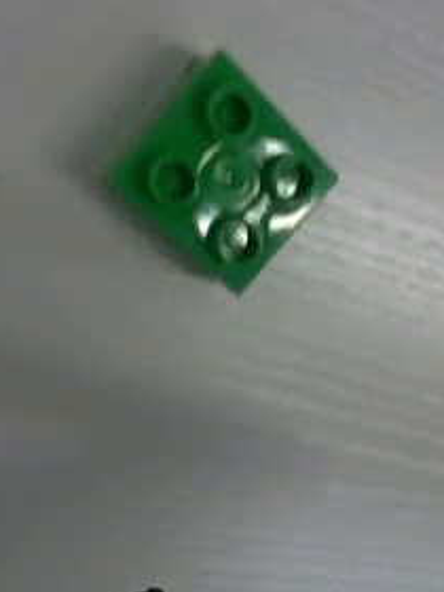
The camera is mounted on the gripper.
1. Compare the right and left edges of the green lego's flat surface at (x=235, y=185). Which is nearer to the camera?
left
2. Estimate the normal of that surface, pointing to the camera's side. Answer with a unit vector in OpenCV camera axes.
[0.17, 0.19, -0.97]
